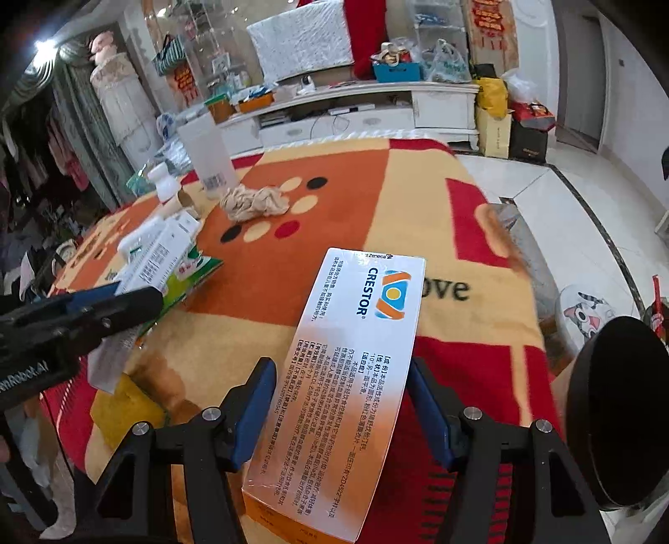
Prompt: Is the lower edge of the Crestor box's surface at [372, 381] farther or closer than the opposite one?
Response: Closer.

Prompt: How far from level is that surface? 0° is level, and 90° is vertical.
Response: 6 deg.

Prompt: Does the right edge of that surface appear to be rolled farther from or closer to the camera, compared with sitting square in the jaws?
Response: Closer to the camera.

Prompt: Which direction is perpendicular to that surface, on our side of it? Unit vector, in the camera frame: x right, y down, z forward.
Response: (-0.25, -0.59, -0.77)

